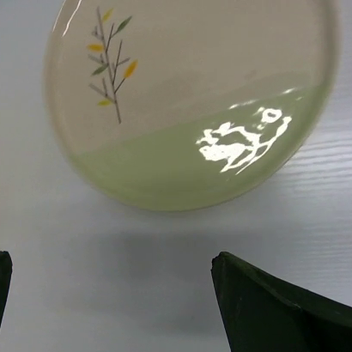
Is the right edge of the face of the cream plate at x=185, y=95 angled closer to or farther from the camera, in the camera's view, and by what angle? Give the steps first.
Normal (right, down, forward): (-0.23, -0.03, -0.97)
Result: 13 deg closer to the camera.

